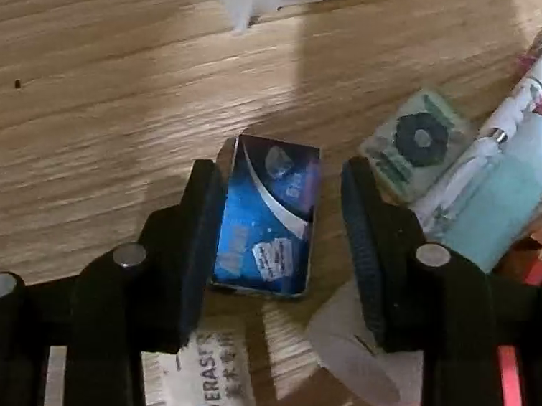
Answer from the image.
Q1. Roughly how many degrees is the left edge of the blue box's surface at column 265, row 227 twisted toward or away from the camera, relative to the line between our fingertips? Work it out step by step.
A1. Normal (right, down, forward): [0.14, -0.20, -0.97]
Line between the fingertips: [1.00, 0.01, -0.02]
Result: Toward by 9°

